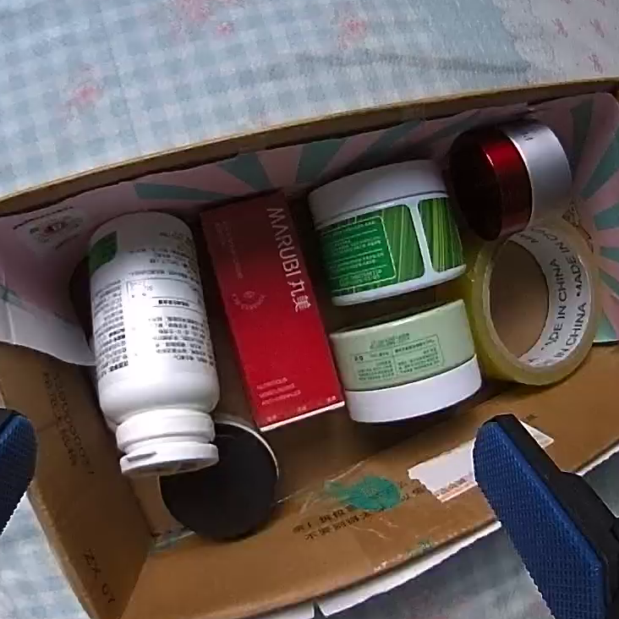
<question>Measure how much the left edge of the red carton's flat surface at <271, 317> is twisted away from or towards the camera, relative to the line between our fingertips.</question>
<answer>towards the camera by 5 degrees</answer>
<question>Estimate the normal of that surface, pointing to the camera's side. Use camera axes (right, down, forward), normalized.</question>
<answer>(0.20, -0.02, -0.98)</answer>
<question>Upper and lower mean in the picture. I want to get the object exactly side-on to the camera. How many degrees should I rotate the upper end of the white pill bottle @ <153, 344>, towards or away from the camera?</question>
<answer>turn it towards the camera by 19 degrees</answer>
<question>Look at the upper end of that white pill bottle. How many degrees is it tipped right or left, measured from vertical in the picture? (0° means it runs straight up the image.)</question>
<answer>left by 6 degrees</answer>
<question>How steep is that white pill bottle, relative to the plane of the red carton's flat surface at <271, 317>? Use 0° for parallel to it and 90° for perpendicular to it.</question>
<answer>20 degrees</answer>
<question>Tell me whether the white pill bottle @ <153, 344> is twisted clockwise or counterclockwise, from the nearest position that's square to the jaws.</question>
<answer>counterclockwise</answer>
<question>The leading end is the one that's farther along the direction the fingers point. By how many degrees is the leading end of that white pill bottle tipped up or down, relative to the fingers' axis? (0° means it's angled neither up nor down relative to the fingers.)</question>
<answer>up by 50 degrees</answer>
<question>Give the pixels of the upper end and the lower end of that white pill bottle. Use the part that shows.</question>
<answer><141, 212> and <169, 476></answer>
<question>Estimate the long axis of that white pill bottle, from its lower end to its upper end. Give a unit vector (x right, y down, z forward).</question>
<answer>(-0.20, -0.92, 0.33)</answer>
